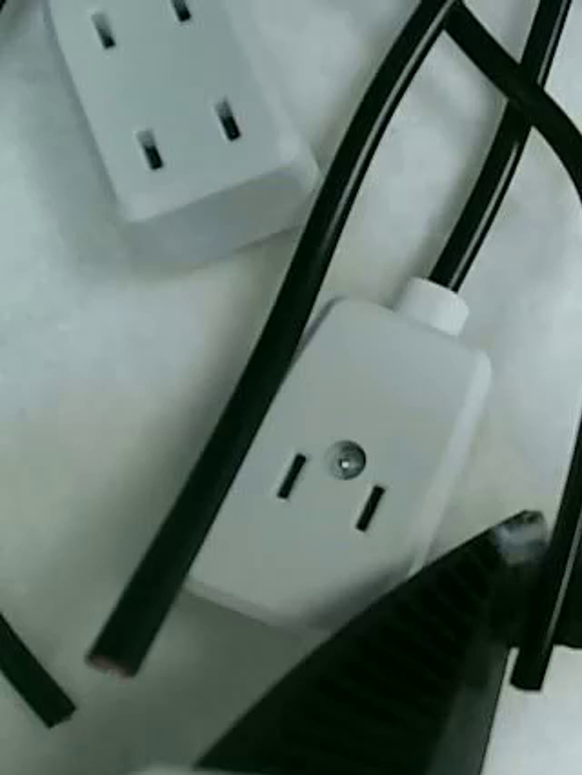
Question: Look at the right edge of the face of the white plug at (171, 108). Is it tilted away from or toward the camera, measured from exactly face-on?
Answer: toward

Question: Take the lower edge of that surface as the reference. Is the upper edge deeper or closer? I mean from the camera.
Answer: deeper

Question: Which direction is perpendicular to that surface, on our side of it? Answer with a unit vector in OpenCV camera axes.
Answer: x=-0.28, y=-0.20, z=-0.94

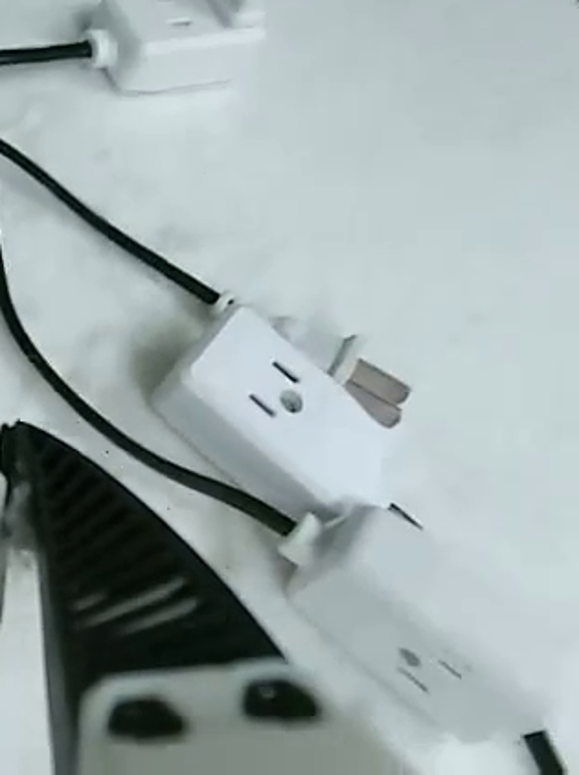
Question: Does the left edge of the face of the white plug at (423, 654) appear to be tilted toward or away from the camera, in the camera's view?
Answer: away

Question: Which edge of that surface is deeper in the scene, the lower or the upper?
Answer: lower

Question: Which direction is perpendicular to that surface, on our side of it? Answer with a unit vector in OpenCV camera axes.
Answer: x=-0.38, y=0.55, z=-0.75

